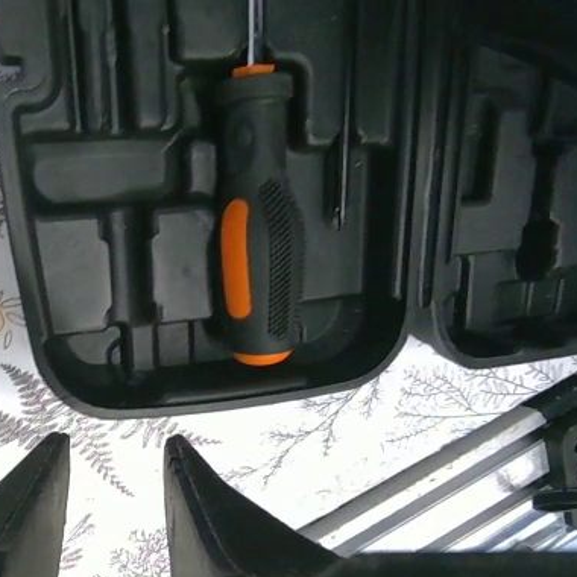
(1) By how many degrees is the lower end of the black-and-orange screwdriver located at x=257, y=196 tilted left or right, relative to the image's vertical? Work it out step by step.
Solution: Ends: lower x=264, y=365; upper x=247, y=0
Result: 3° right
